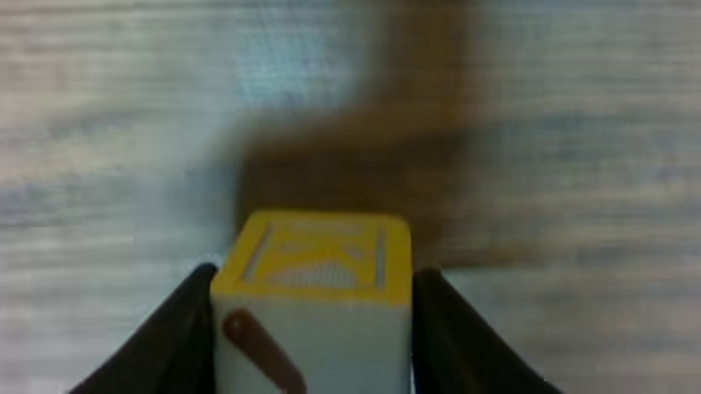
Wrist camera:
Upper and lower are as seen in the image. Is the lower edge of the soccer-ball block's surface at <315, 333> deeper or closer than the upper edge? Deeper.
